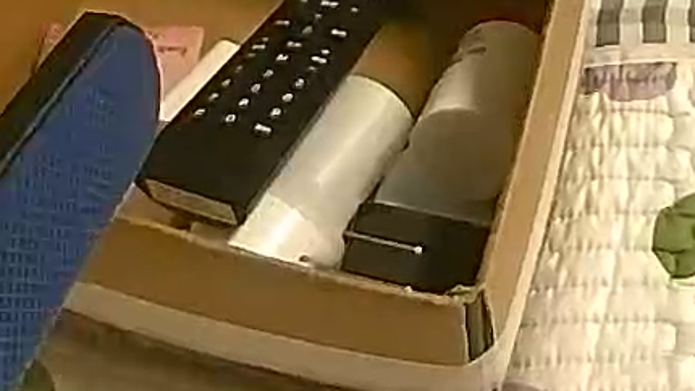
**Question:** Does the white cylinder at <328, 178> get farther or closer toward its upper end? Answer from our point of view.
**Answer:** farther

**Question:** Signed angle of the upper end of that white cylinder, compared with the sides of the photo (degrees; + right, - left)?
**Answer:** 34

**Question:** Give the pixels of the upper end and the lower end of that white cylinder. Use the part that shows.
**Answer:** <388, 88> and <268, 267>

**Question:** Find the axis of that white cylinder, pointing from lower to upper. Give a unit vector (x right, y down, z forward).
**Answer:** [0.44, -0.70, 0.56]

